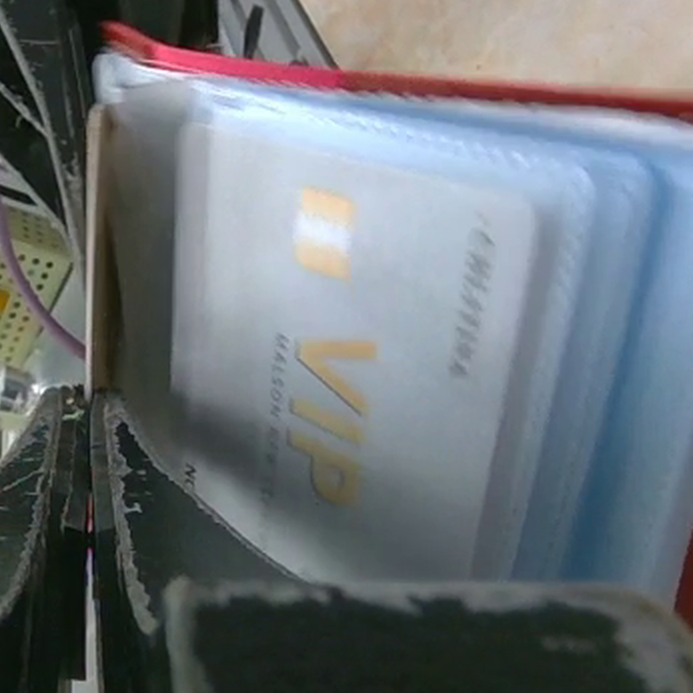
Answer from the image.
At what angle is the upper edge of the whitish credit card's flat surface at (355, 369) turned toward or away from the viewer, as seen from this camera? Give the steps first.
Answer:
Normal (right, down, forward): (-0.58, 0.21, -0.79)
Result: toward the viewer by 16°
